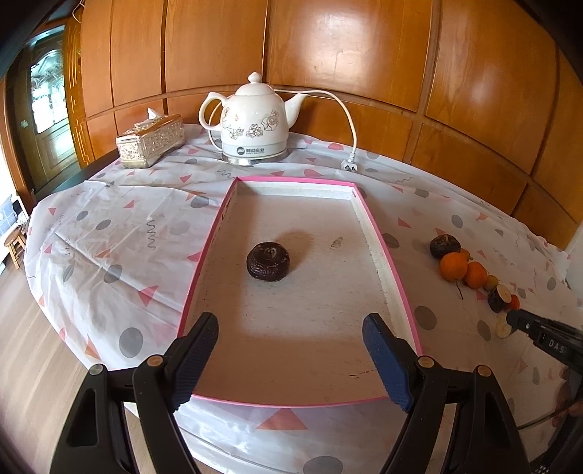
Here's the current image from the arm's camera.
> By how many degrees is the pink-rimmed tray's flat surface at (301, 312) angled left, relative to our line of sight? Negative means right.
-7
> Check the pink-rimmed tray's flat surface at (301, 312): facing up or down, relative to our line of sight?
up
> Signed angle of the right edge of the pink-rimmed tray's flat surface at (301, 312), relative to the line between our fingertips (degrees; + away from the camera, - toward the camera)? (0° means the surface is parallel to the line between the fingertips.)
3
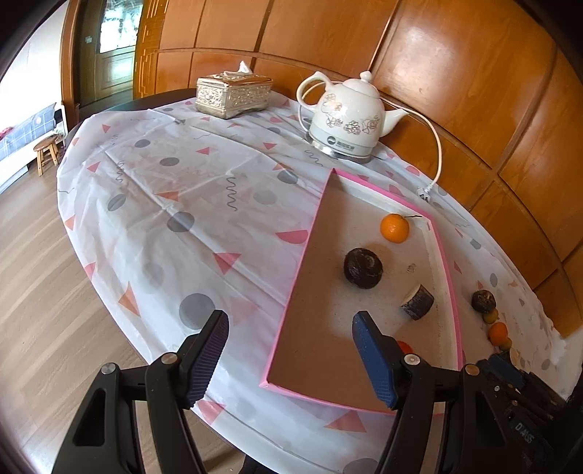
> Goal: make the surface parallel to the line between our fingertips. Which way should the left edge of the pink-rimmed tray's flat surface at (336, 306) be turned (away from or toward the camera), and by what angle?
turn it away from the camera by 14°
